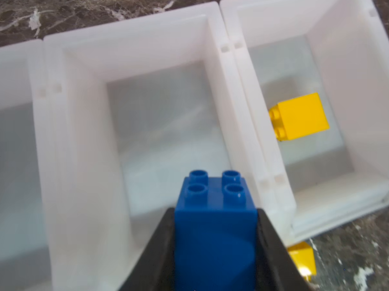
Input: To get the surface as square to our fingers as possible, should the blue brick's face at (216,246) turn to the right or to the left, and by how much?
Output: 0 degrees
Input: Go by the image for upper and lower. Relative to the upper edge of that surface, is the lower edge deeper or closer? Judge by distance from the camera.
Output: Deeper
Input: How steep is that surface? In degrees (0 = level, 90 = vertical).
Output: 13 degrees
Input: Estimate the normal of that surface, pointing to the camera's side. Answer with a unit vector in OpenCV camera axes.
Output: (-0.08, 0.18, -0.98)
